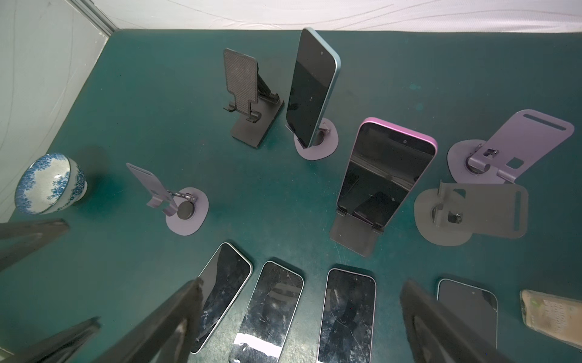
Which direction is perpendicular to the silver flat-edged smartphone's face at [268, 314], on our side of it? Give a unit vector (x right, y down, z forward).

x=-0.23, y=-0.25, z=-0.94

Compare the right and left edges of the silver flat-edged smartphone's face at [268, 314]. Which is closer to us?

right

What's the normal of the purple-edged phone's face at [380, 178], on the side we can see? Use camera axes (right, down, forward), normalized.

x=-0.51, y=0.66, z=-0.55

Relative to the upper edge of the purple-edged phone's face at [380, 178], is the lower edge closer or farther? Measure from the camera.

farther

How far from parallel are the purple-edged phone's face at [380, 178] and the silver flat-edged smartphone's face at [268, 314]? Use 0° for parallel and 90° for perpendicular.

62 deg

